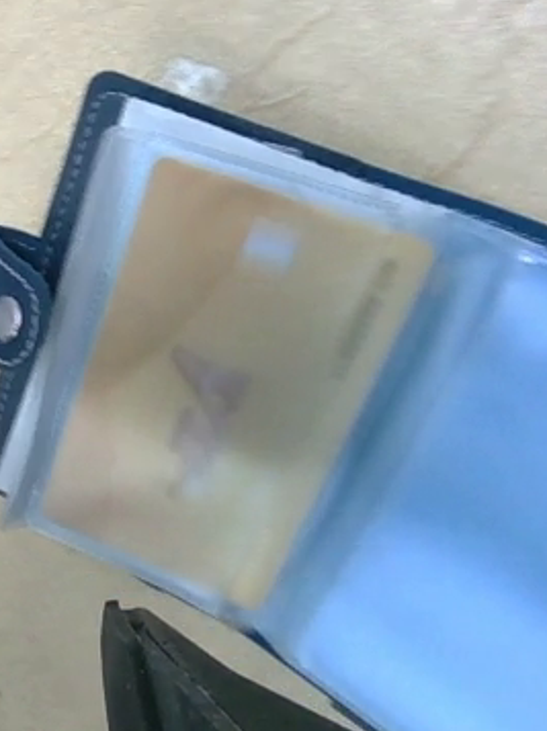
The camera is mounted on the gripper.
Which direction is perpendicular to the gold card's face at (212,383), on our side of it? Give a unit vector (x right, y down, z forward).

x=-0.07, y=0.27, z=-0.96

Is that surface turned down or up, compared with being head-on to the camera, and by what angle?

17 degrees down

